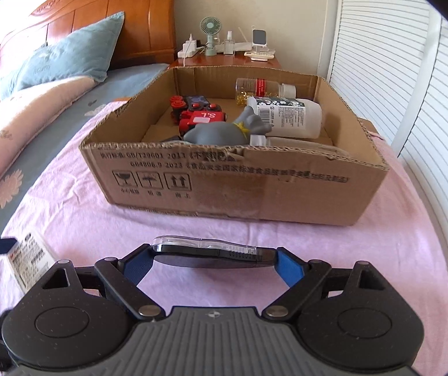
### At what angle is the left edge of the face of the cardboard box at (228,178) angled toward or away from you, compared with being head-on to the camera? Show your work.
Normal (right, down, forward): (-0.12, 0.70, -0.70)
Result: Away by 8 deg.

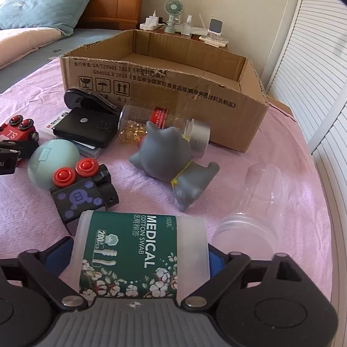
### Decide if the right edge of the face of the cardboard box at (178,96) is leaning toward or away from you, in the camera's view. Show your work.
Normal (right, down, forward): (-0.22, 0.69, -0.69)
Result: Toward.

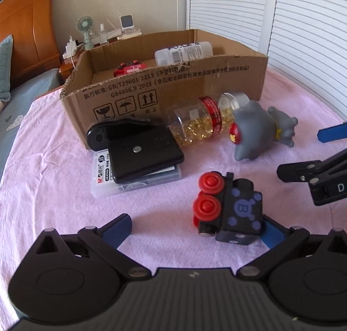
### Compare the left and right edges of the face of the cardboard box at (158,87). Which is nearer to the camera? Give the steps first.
Normal (right, down, forward): (0.35, 0.70, -0.62)
Result: Left.

